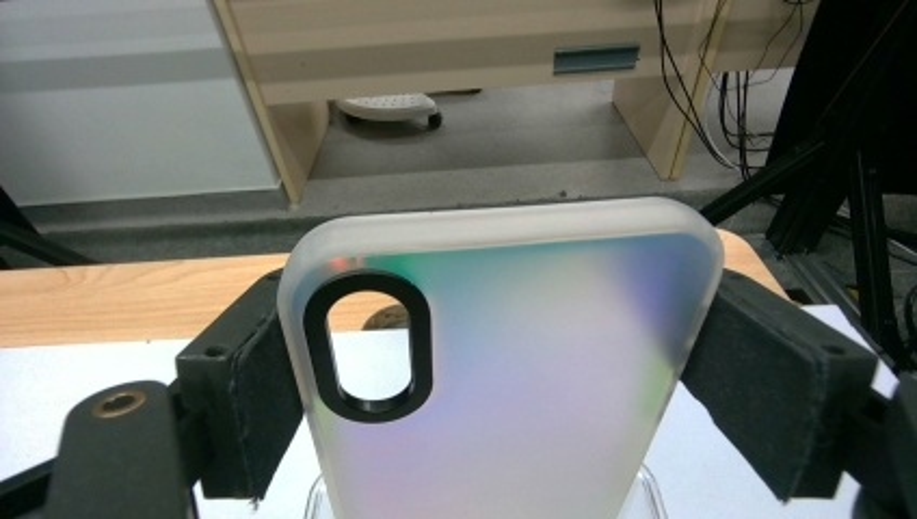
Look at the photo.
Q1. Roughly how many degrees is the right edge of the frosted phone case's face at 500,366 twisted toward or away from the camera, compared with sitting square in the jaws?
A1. Away from the camera by 6 degrees.

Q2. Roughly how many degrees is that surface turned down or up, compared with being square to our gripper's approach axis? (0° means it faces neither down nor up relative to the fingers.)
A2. Down by 13 degrees.

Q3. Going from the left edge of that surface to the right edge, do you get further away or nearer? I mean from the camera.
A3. Further away.

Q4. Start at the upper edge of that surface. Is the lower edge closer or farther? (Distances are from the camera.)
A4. Farther.

